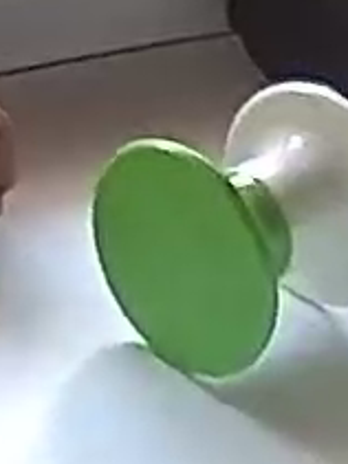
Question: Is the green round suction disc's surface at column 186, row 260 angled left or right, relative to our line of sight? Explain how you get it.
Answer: Normal (right, down, forward): x=-0.62, y=0.32, z=-0.72
Result: Left

